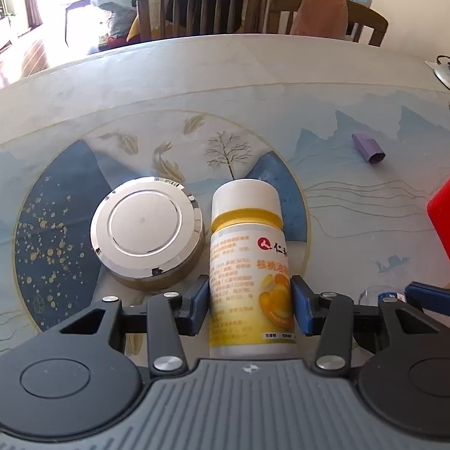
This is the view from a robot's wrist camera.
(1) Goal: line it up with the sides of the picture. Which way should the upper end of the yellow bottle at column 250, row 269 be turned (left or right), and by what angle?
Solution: turn it right by 2°
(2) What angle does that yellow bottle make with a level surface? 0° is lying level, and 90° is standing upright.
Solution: 4°
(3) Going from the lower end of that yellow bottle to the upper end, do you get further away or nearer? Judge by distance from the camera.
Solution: further away
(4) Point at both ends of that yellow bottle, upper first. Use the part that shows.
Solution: column 247, row 179 and column 253, row 359
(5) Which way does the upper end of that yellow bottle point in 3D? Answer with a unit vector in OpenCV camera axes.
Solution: [0.02, -0.82, 0.57]
